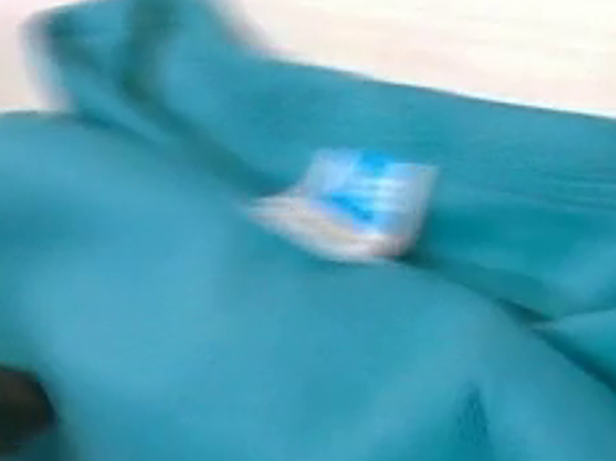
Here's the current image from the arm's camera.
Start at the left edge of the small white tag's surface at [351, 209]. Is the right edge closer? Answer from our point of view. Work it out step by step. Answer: Normal (right, down, forward): [-0.78, -0.25, -0.57]
Result: Yes.
